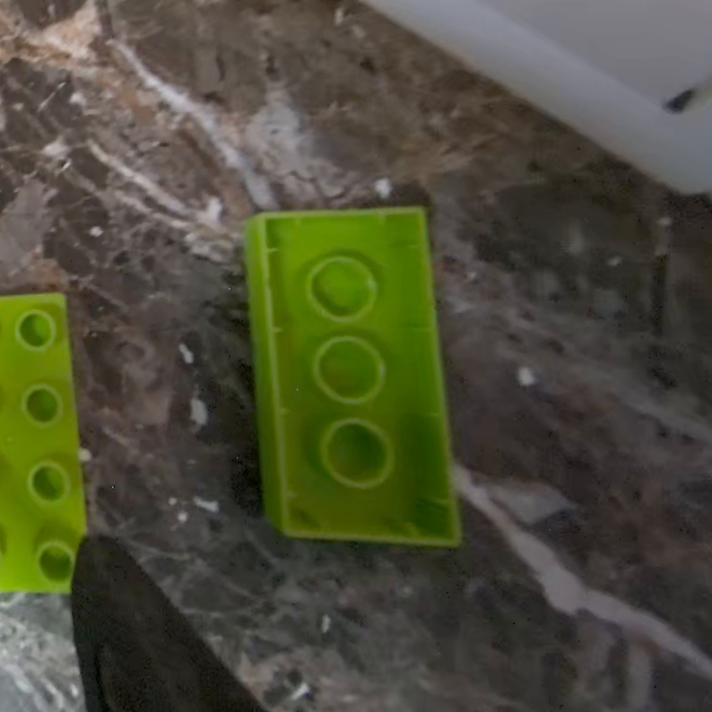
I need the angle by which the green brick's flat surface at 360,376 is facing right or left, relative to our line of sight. Right by 25°
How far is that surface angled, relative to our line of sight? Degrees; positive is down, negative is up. 5
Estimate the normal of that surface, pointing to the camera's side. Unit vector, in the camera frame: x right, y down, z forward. x=0.42, y=0.06, z=-0.91
